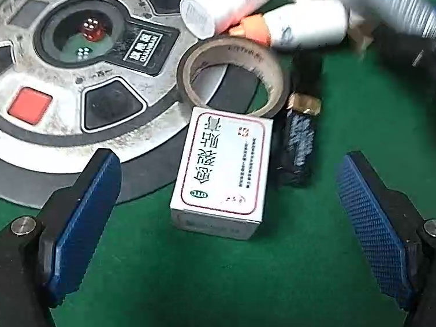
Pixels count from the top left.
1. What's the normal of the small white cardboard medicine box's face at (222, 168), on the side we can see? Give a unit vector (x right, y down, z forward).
(0.08, -0.39, -0.92)
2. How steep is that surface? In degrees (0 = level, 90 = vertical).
1°
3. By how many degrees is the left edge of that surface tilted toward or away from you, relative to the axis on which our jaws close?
5° toward me
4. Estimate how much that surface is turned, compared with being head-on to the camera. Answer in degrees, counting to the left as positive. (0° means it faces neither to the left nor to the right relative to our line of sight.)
-5
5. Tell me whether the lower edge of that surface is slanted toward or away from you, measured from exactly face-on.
toward me
